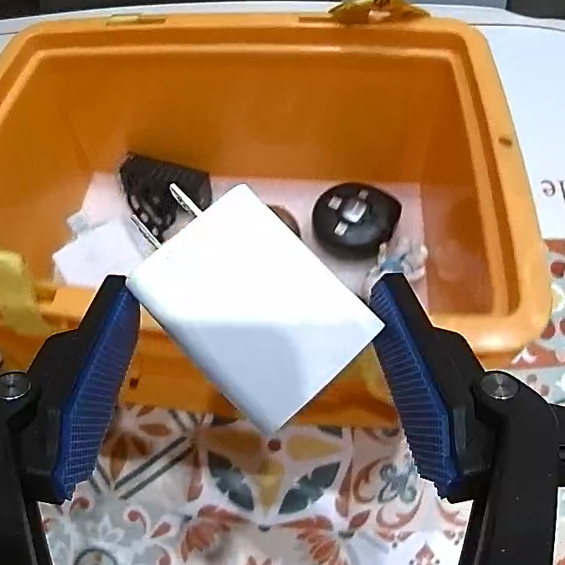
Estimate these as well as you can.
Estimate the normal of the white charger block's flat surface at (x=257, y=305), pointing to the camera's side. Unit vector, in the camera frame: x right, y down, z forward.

[0.02, -0.28, -0.96]

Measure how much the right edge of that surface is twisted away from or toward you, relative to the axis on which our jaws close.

2 degrees toward me.

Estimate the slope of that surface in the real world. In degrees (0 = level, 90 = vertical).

11 degrees.

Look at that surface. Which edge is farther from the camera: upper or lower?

The upper edge.

